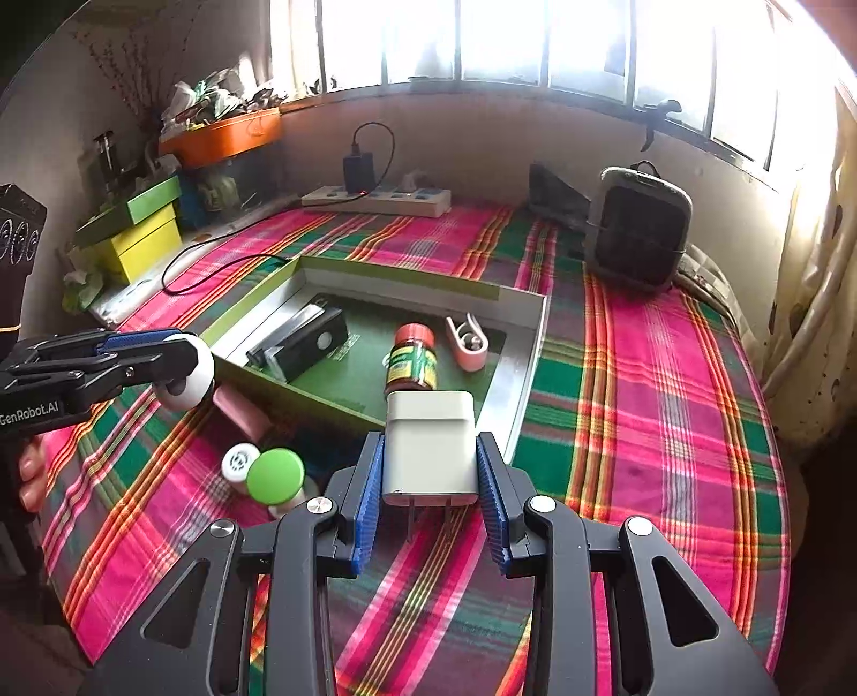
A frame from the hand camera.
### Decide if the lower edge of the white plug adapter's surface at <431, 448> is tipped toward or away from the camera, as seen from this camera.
toward

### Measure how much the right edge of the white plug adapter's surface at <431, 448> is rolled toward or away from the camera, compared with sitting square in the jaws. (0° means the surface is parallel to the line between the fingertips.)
0 deg

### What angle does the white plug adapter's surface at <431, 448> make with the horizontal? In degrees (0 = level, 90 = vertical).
11 deg

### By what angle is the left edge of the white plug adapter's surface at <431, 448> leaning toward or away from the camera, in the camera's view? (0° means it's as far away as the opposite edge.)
1 deg toward

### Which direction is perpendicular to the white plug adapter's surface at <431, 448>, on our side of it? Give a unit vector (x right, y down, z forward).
x=0.01, y=-0.59, z=-0.80

